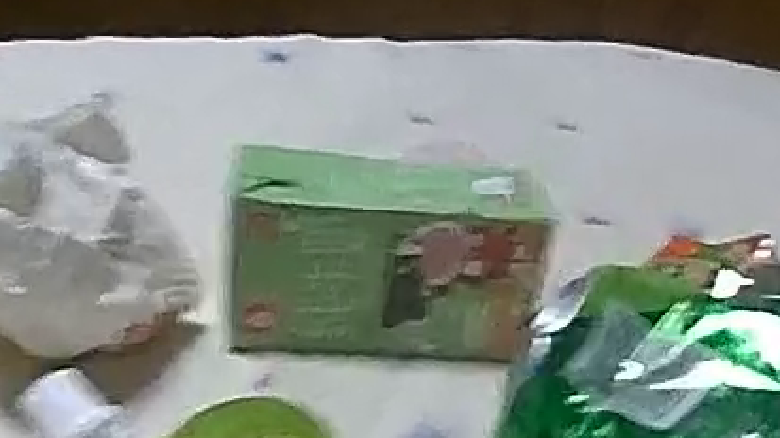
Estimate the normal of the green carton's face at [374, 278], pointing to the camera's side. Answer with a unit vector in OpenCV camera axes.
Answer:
x=0.13, y=0.44, z=-0.89
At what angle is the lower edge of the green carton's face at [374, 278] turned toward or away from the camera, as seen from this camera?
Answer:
29 degrees away from the camera
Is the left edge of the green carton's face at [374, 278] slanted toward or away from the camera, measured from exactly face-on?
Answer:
toward the camera
